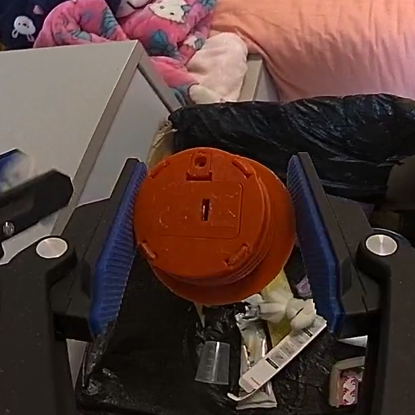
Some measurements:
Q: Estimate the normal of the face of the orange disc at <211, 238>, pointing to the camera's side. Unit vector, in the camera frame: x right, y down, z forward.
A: [-0.21, -0.20, -0.96]
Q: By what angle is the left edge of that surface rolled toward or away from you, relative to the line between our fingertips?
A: 11 degrees away.
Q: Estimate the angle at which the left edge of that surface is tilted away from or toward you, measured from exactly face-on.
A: 12 degrees away.
